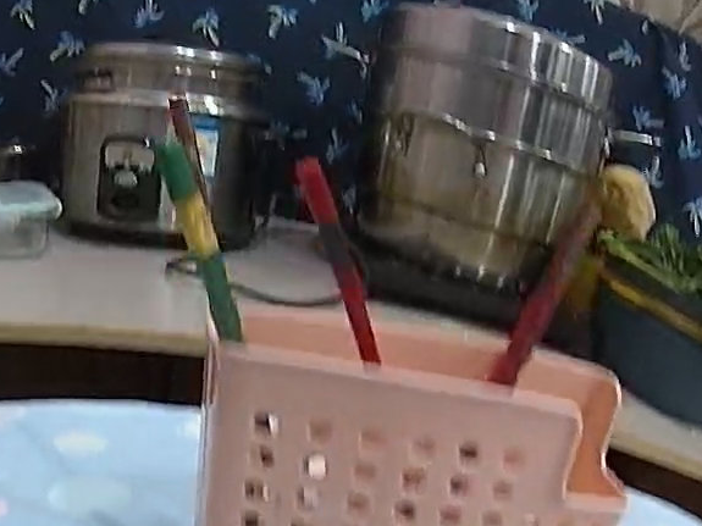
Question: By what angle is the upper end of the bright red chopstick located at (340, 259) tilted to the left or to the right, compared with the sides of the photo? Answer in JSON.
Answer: {"direction": "left", "degrees": 19}

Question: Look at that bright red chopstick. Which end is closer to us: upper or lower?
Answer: upper

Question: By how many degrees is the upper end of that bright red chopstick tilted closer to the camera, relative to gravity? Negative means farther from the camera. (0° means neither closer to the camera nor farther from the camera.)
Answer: 21

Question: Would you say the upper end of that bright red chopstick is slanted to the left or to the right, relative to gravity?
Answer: left

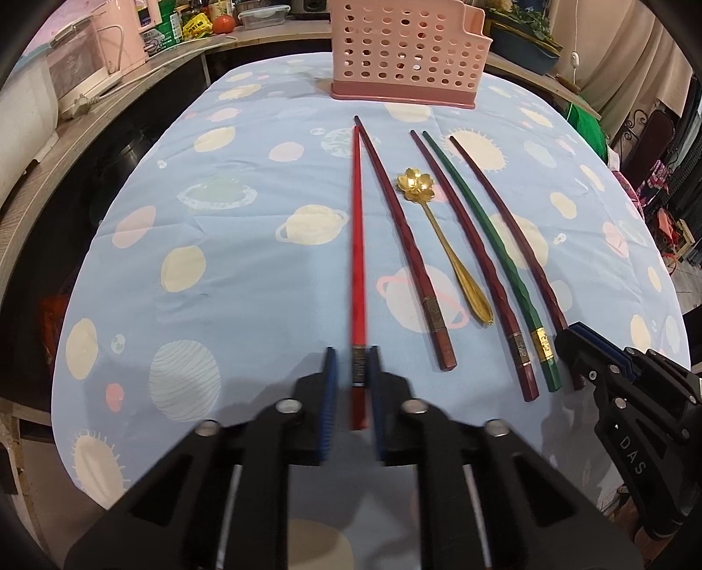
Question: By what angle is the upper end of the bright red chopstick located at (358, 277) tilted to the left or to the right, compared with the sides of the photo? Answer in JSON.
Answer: {"direction": "left", "degrees": 1}

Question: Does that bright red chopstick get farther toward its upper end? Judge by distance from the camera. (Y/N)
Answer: Y

